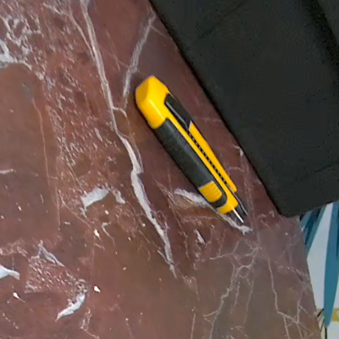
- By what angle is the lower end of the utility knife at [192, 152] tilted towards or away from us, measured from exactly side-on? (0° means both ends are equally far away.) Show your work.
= Ends: lower [242, 221]; upper [141, 82]
Axis, upper to lower (right, down, forward): x=0.58, y=0.68, z=0.45
Result: 27 degrees away from us.
